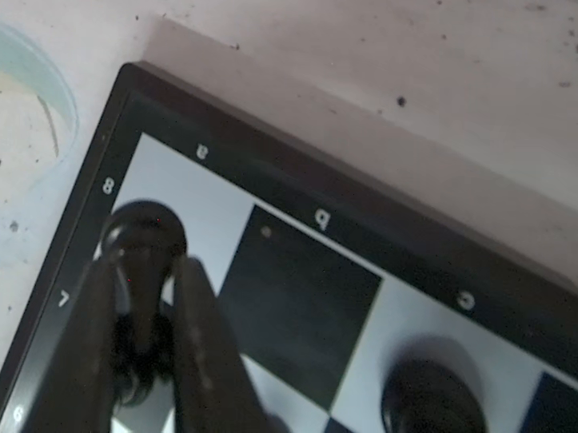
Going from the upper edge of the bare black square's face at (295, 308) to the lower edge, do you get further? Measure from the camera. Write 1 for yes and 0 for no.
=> 1
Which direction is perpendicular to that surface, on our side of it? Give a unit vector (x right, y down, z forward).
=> x=-0.11, y=0.22, z=-0.97
